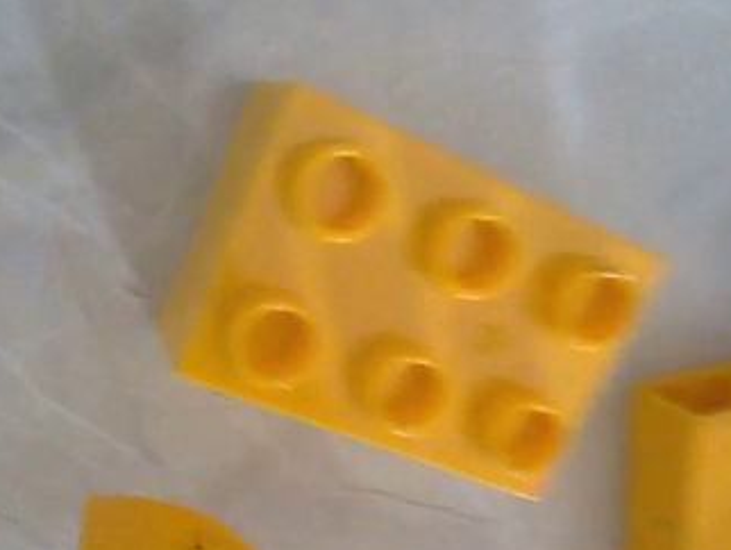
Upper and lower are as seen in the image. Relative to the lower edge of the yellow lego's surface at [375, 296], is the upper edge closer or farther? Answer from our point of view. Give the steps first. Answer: Normal (right, down, forward): (0.33, 0.24, -0.91)
Result: closer
